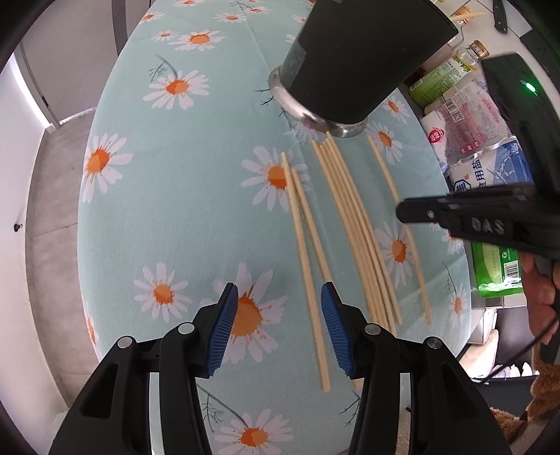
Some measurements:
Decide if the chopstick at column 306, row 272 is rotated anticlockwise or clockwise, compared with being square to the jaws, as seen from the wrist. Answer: Anticlockwise.
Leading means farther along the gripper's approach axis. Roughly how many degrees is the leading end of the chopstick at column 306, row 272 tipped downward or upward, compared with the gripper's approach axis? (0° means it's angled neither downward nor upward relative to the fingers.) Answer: Upward by 65 deg.
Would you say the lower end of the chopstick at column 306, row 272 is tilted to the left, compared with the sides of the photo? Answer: No.
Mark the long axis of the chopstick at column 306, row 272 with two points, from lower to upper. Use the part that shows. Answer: column 326, row 392 and column 283, row 152
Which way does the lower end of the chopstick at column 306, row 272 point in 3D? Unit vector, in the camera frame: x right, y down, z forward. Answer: [0.17, 0.97, -0.19]
